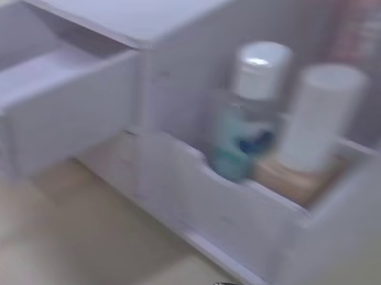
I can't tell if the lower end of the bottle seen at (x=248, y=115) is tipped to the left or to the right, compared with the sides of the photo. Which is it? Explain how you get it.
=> Ends: lower (x=232, y=181); upper (x=266, y=42)
Result: left
